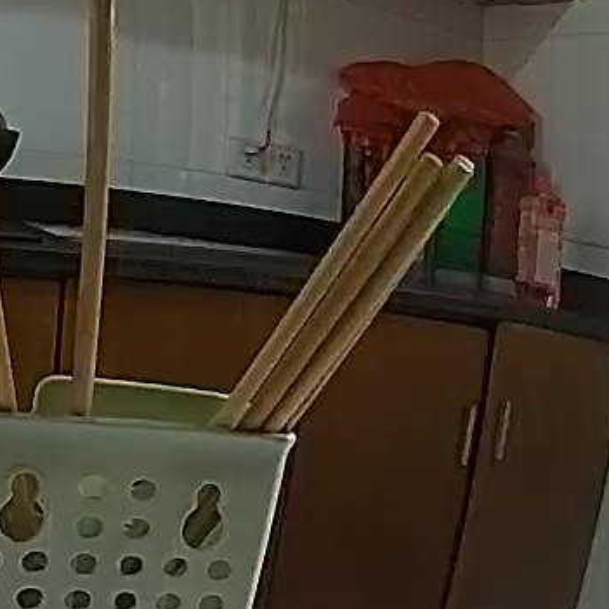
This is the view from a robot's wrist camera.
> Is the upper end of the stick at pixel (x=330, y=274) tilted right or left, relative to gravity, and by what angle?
Right by 26°.
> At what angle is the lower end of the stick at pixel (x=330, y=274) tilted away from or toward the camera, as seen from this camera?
Away by 9°.
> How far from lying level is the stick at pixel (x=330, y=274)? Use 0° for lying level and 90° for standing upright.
63°.
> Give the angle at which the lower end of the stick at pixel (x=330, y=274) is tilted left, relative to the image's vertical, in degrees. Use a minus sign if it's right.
33
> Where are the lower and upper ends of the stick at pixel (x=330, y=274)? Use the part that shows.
(x=222, y=433) and (x=432, y=113)
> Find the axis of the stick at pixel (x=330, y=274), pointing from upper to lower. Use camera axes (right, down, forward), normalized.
x=-0.56, y=0.81, z=0.19
